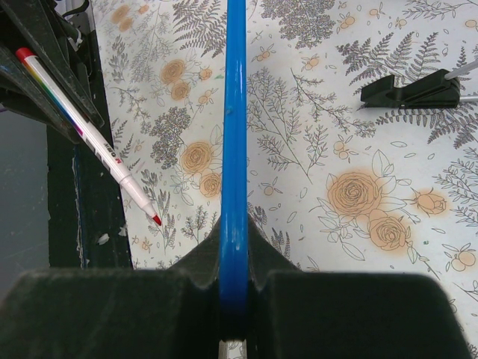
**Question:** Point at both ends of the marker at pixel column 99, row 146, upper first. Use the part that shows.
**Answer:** column 19, row 48 and column 161, row 223

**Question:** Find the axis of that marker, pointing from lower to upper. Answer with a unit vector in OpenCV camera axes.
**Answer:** [-0.61, -0.79, -0.07]

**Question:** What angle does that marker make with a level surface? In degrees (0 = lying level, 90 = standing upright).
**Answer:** 35 degrees

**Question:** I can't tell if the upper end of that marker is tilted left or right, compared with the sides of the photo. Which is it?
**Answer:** left

